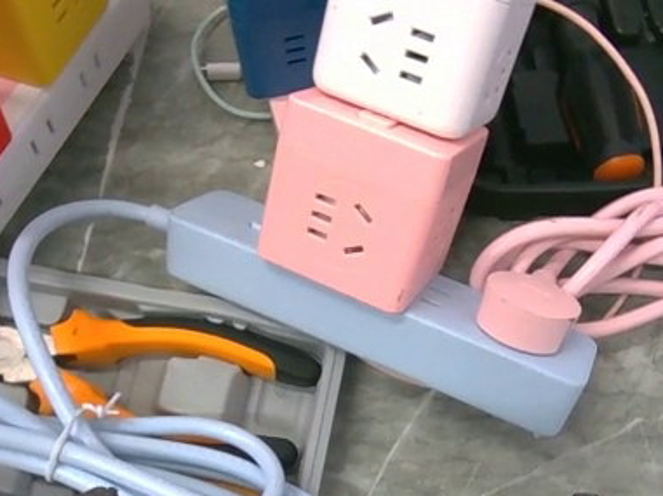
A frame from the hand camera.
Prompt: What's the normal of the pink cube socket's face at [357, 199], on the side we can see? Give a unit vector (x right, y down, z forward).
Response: x=-0.40, y=0.30, z=-0.87

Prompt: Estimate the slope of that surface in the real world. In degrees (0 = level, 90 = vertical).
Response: 52°.

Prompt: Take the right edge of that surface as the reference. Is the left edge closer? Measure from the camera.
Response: No.

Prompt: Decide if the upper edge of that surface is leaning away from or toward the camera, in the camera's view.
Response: Toward the camera.

